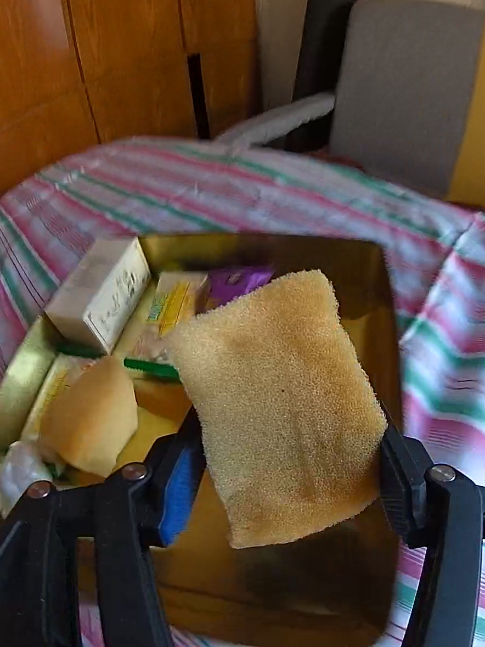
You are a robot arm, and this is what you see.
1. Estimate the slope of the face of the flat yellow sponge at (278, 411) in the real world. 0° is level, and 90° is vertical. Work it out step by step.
Normal (right, down, forward): (-0.09, -0.23, -0.97)
Up: (-0.15, -0.62, -0.77)
Result: 25 deg.
